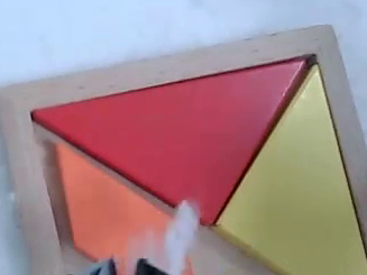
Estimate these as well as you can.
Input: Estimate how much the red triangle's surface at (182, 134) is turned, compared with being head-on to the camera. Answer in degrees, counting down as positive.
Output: -14
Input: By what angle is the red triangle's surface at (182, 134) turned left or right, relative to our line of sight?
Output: right by 11°
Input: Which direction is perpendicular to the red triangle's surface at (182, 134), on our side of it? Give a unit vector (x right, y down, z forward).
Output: [0.19, -0.22, -0.96]
